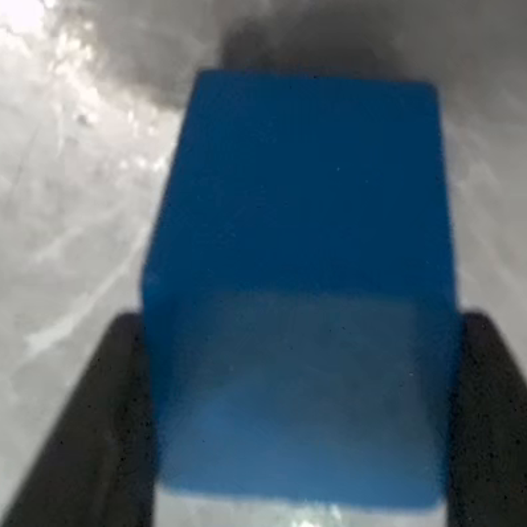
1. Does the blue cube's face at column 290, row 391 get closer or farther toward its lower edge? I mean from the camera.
Farther.
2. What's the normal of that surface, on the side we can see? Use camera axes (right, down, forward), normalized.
[-0.04, 0.63, -0.77]
